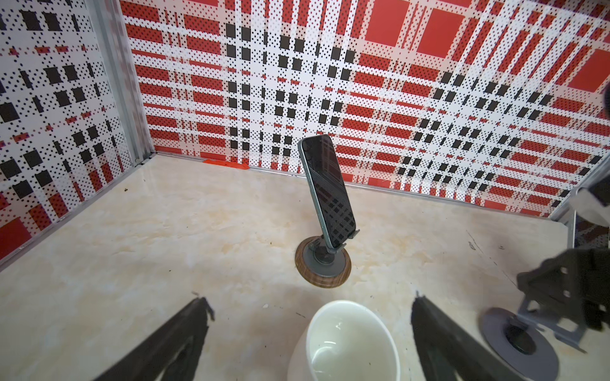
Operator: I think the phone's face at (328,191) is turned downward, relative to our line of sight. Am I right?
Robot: no
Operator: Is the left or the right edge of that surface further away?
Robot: the right edge
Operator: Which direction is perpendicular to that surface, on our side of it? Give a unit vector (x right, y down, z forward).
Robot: (0.71, -0.15, -0.69)
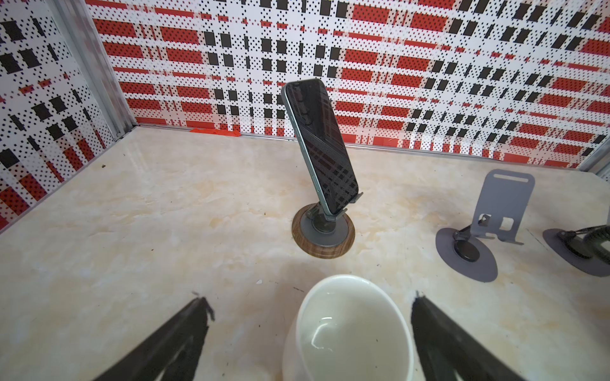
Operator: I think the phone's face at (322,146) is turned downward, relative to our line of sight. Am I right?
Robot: no
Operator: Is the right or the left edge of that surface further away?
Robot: the right edge
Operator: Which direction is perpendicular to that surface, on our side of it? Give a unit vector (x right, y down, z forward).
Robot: (0.68, -0.11, -0.73)
